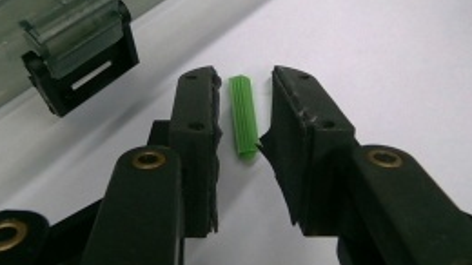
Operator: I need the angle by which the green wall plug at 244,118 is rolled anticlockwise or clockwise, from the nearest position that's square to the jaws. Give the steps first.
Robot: Ends: upper 239,75; lower 249,160
Axis, lower to upper (right, down, forward): [-0.11, -0.95, 0.29]
Fingers: [-0.04, -0.37, 0.93]
Result: 7° anticlockwise.
